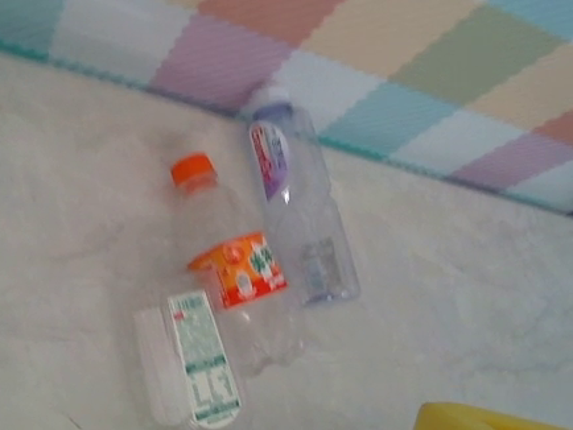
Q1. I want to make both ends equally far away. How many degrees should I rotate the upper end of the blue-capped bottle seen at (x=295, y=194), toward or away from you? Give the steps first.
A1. Ends: upper (x=267, y=85); lower (x=324, y=304)
Axis, lower to upper (right, down, forward): [-0.24, -0.95, 0.22]
Result: Turn it 15° toward me.

